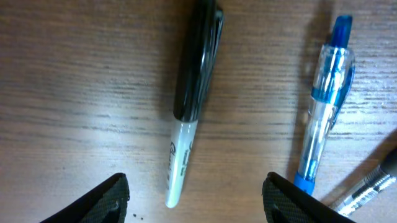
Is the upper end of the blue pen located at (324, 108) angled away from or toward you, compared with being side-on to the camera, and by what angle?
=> 39 degrees toward.
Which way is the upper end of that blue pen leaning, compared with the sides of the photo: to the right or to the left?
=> Right.
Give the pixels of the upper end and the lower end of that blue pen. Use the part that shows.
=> (349, 15) and (301, 191)
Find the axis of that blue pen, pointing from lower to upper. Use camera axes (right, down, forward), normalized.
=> [-0.14, -0.81, -0.57]
